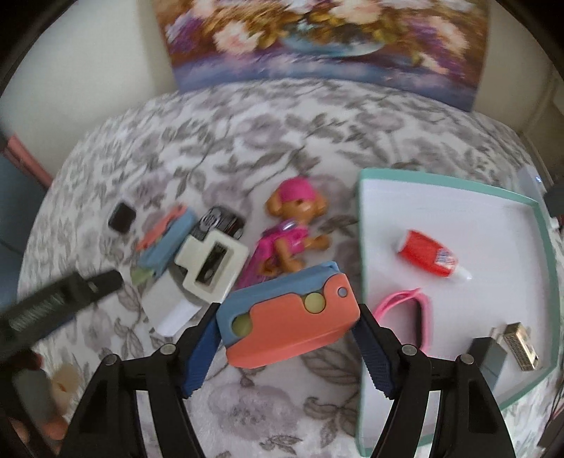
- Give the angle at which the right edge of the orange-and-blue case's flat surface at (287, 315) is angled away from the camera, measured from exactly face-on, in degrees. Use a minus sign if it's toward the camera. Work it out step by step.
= Normal (right, down, forward): (-0.06, -0.47, -0.88)
Result: -2
